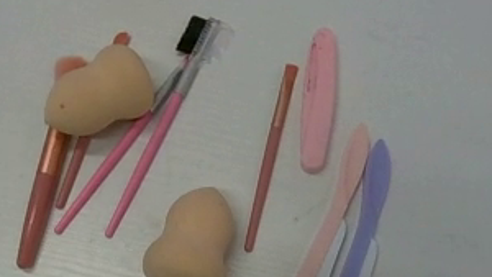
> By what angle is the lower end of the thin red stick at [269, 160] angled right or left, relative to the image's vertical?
left by 13 deg
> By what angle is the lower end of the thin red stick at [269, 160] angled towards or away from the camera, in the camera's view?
towards by 21 deg
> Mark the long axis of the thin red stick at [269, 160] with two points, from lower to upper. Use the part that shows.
[247, 251] and [292, 64]
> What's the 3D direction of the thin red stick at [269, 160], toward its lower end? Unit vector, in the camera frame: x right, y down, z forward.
(-0.22, 0.90, -0.38)
